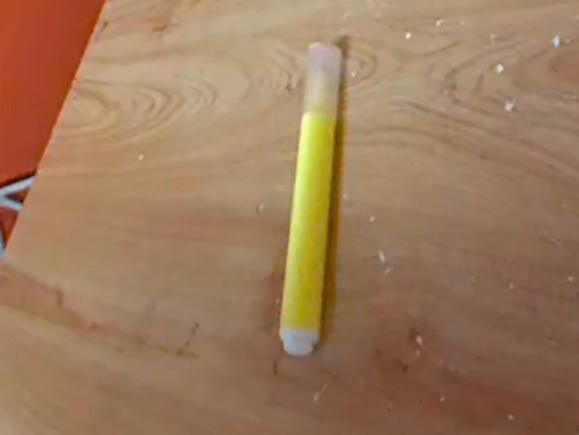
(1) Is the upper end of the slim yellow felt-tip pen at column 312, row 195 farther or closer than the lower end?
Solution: farther
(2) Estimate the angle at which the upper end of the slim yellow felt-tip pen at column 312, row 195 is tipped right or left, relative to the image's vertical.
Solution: 5 deg right
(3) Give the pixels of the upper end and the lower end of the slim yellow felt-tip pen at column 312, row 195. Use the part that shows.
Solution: column 325, row 43 and column 297, row 355
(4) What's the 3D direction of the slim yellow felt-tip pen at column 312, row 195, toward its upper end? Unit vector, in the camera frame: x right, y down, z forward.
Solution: (0.10, -0.88, 0.46)
